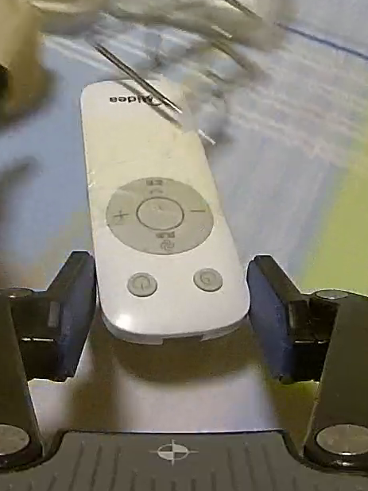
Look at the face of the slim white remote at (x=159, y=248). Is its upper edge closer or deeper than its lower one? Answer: Deeper.
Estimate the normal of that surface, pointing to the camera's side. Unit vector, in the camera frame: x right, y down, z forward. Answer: (0.02, -0.61, -0.79)
